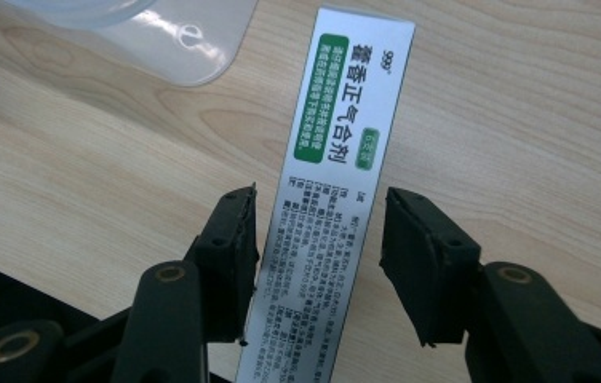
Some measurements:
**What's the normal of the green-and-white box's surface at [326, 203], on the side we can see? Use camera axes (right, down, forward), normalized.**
x=-0.08, y=0.07, z=-0.99

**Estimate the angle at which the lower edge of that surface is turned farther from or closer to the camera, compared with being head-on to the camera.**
Farther by 6°

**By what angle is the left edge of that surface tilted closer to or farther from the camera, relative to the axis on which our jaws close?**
Farther by 6°

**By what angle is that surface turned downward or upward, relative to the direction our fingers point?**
Up by 14°

